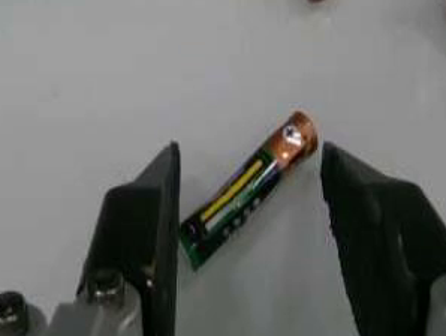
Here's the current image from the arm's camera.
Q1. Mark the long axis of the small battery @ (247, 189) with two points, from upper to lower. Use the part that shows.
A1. (311, 122) and (185, 254)

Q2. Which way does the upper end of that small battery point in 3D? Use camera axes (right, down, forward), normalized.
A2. (0.76, -0.57, 0.33)

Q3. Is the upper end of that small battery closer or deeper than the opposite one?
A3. deeper

